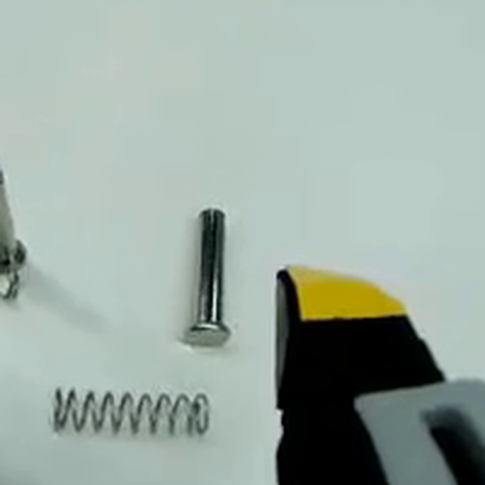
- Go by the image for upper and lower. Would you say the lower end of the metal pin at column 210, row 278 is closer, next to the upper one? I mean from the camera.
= yes
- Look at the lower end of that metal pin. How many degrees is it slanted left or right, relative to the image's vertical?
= left by 3°
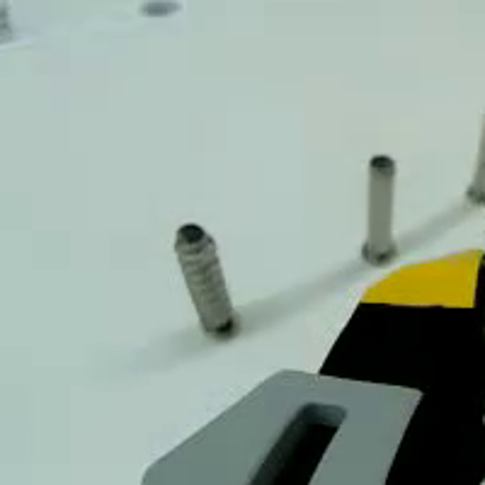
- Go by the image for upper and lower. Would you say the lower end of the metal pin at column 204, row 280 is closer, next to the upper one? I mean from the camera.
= no
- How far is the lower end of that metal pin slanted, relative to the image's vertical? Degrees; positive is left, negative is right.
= -18
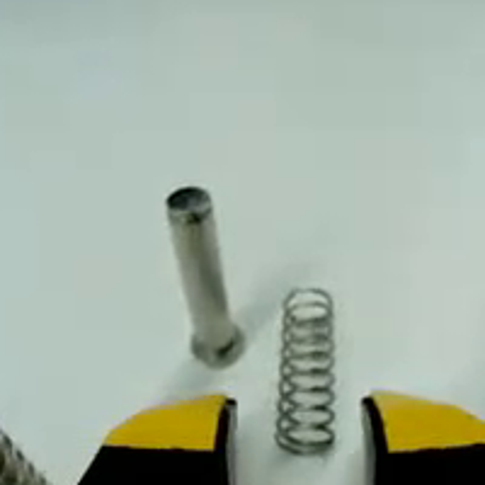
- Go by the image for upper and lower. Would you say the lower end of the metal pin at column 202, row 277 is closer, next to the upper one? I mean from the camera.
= no
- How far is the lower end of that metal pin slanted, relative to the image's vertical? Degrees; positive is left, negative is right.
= -12
